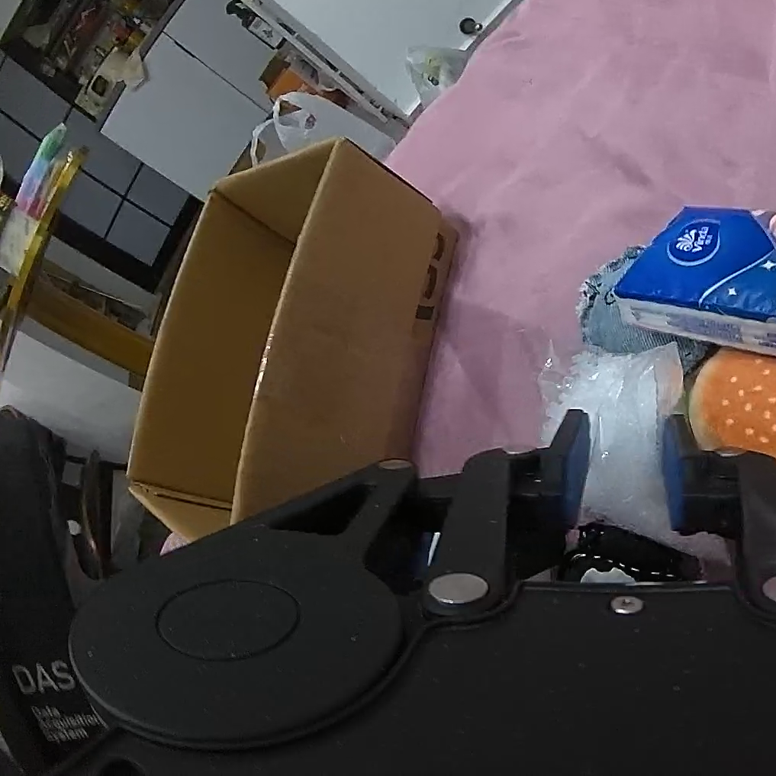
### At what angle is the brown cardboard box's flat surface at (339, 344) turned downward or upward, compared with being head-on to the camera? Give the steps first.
Normal (right, down, forward): [0.61, 0.06, -0.79]
Result: 1 deg downward

